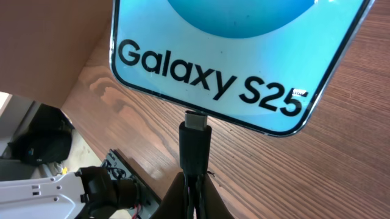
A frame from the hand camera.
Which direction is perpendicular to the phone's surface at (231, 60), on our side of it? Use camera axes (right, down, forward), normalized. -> [-0.22, 0.28, -0.93]
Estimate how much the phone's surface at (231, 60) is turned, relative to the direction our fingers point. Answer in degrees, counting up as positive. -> 8
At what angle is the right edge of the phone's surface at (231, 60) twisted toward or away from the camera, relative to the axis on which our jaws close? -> 13 degrees toward the camera.
